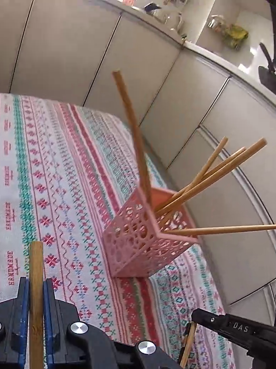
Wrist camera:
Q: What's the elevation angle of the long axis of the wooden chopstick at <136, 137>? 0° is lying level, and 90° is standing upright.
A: 47 degrees.
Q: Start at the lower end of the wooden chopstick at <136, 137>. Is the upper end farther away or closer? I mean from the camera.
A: Closer.
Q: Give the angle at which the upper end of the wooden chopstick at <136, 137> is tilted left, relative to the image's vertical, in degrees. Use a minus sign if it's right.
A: 13
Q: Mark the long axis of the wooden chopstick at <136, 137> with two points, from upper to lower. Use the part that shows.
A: <116, 70> and <148, 206>
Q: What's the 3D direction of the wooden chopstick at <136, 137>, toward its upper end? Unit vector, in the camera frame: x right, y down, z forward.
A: (-0.14, -0.85, -0.51)
